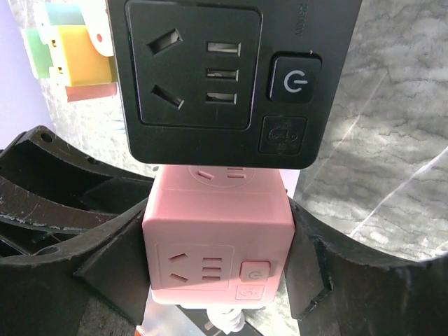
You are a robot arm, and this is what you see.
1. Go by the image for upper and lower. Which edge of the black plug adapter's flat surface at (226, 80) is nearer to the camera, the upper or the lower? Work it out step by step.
Normal (right, down, forward): (0.00, 0.50, -0.86)
Result: the upper edge
